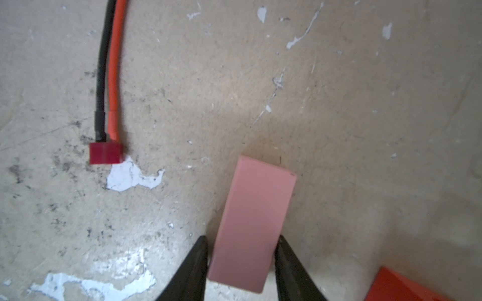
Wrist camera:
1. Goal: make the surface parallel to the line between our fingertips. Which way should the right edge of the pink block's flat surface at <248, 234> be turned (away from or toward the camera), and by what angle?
turn it toward the camera by 2°
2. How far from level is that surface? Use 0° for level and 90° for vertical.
1°
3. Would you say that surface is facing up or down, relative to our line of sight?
down
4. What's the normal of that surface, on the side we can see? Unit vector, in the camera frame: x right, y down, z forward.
[0.04, 0.07, -1.00]
